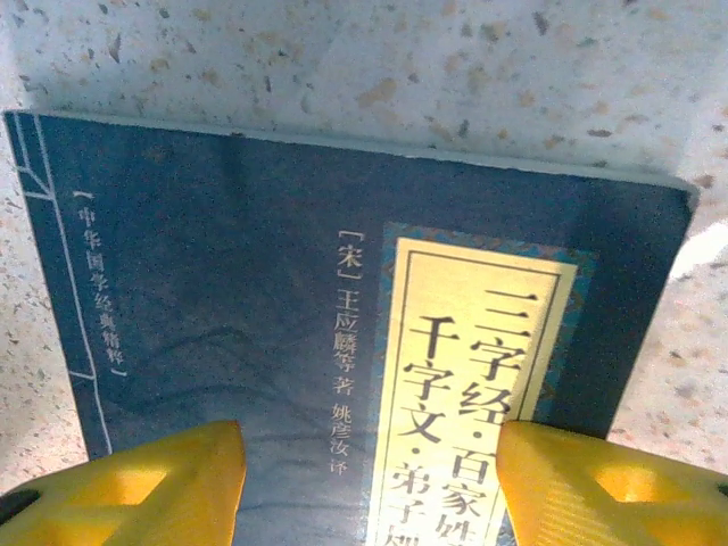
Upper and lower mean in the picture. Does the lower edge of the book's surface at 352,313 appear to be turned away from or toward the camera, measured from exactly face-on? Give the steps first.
Normal (right, down, forward): (-0.24, 0.38, -0.89)
Result: away

